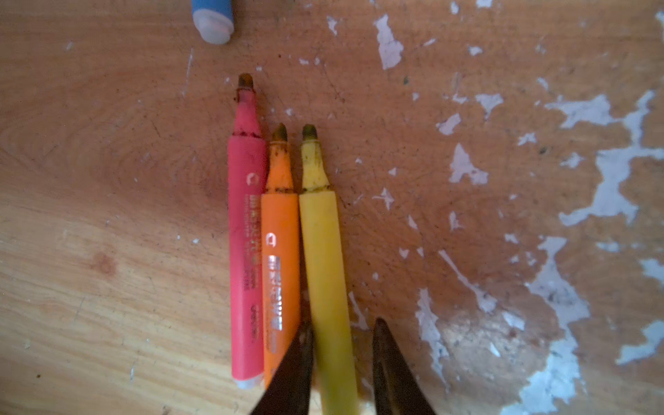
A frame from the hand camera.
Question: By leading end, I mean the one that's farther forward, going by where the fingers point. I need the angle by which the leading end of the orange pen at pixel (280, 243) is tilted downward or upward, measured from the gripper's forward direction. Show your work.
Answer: Ends: upper (281, 123); lower (280, 384)
Axis, lower to upper (right, down, forward): (0.00, -1.00, -0.03)
Fingers: (0.01, -0.48, 0.88)
Result: 63 deg up.

